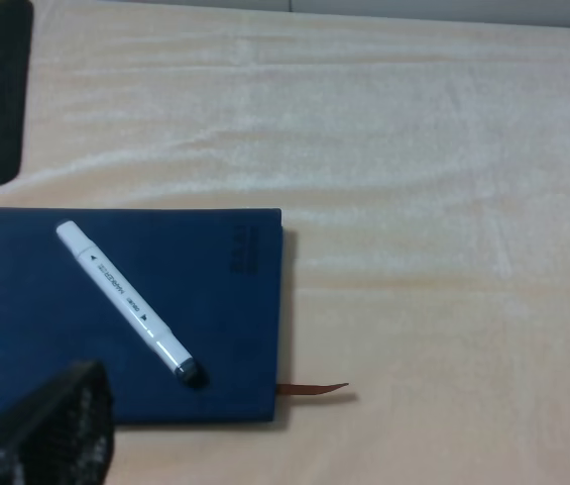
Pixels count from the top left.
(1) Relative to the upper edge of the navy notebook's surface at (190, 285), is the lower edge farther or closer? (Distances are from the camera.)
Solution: Closer
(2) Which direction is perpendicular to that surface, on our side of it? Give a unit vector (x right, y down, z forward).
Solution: x=-0.05, y=-0.59, z=-0.81
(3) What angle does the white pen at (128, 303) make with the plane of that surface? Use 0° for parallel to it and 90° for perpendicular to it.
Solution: 0 degrees
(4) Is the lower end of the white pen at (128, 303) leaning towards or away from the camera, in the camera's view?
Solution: Towards the camera
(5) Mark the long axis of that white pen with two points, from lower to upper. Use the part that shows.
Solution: (193, 379) and (61, 223)
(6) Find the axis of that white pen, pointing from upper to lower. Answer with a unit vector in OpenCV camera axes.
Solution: x=0.64, y=0.59, z=-0.48
